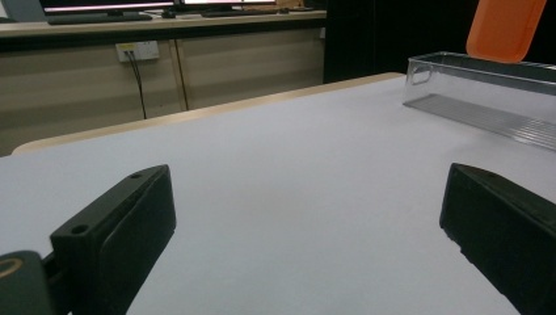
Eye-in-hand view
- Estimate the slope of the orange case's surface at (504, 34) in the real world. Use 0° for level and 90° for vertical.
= 83°.
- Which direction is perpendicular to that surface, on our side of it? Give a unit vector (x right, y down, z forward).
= (-0.64, 0.29, -0.71)
